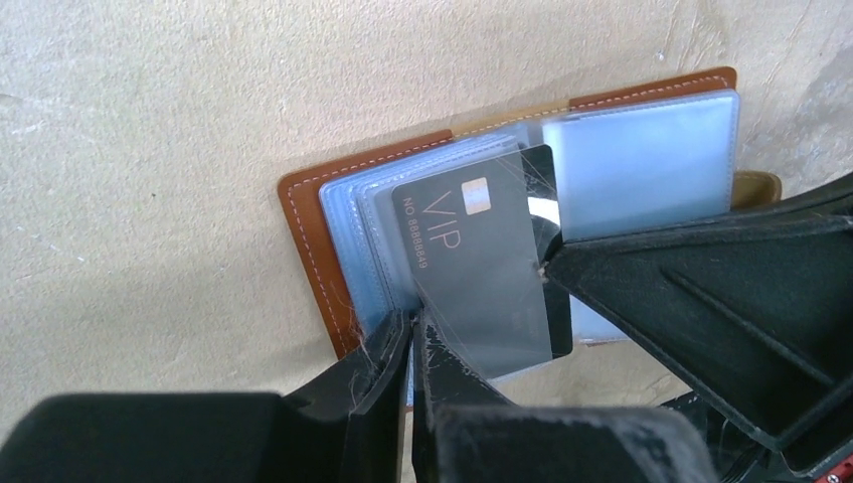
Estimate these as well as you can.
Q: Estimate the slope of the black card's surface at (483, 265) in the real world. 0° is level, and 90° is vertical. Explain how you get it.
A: Normal (right, down, forward): x=0.17, y=0.27, z=-0.95
Up: x=0.33, y=0.28, z=-0.90
Result: 9°
